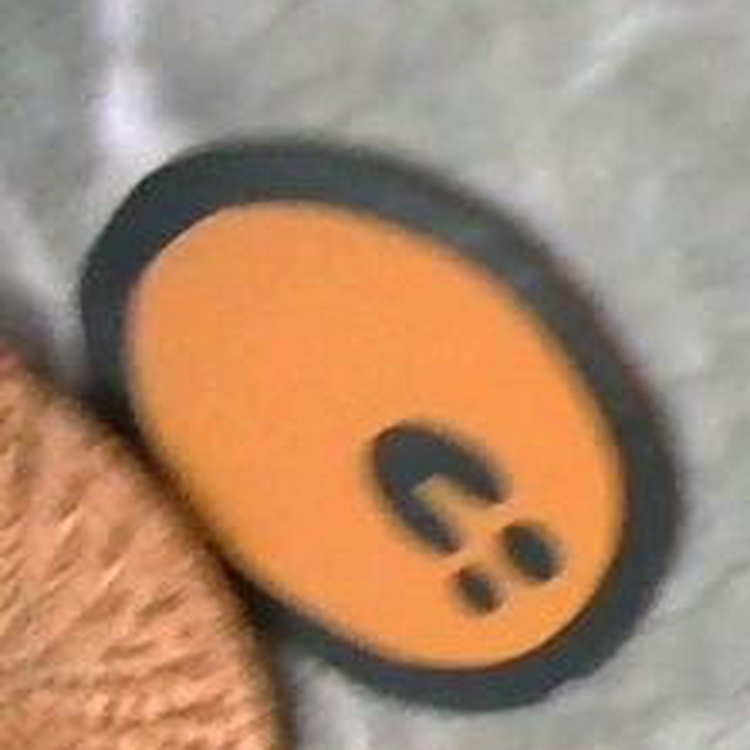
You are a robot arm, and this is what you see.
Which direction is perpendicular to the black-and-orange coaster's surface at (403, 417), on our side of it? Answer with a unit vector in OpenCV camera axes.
x=-0.68, y=0.23, z=-0.69
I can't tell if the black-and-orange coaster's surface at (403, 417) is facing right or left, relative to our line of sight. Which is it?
Left
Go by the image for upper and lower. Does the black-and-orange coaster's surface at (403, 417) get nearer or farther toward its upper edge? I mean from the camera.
Nearer
